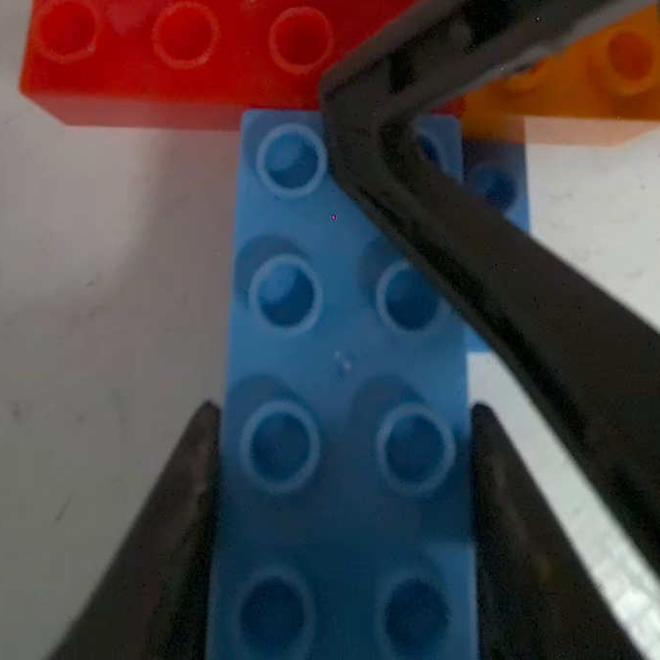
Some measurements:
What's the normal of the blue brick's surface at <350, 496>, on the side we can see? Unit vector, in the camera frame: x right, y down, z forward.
x=0.09, y=0.06, z=-0.99

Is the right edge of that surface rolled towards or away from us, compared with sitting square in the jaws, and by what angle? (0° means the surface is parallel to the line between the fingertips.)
away from us by 6 deg

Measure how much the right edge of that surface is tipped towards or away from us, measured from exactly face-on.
away from us by 7 deg

